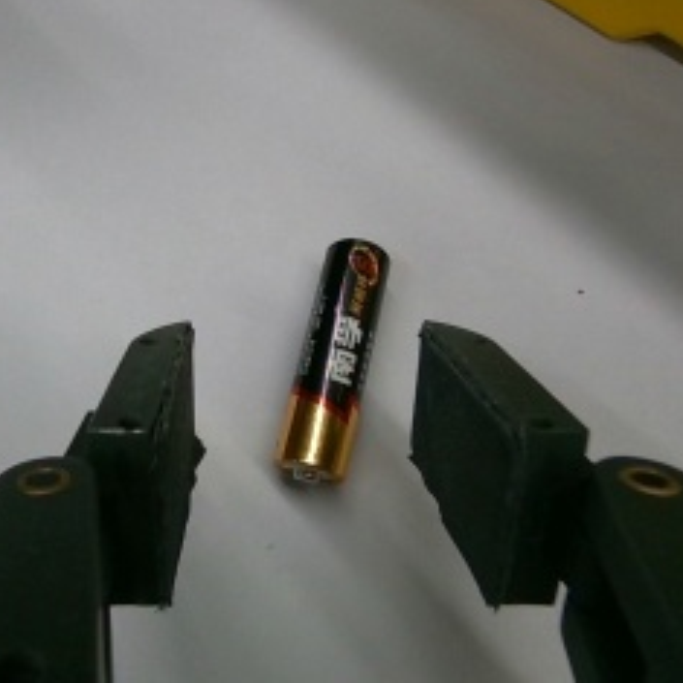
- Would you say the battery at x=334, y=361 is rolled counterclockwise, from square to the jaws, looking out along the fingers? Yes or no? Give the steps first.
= Ends: upper x=361, y=239; lower x=306, y=483
Axis, lower to upper (right, down, forward): x=0.20, y=-0.91, z=0.35
Fingers: x=-0.14, y=-0.32, z=0.94
Result: No
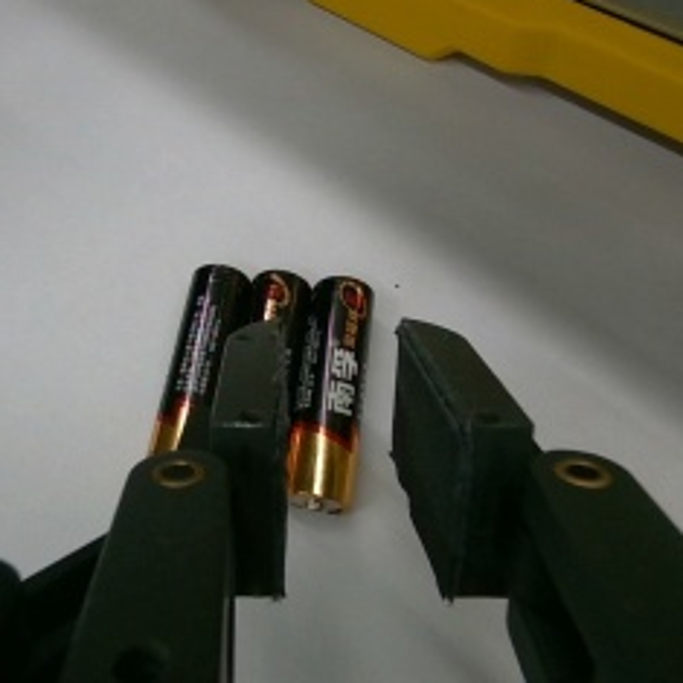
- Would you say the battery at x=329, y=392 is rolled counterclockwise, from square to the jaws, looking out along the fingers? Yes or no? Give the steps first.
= Ends: upper x=344, y=276; lower x=314, y=510
Axis, lower to upper (right, down, forward): x=0.11, y=-0.89, z=0.45
Fingers: x=-0.09, y=-0.32, z=0.94
Result: No
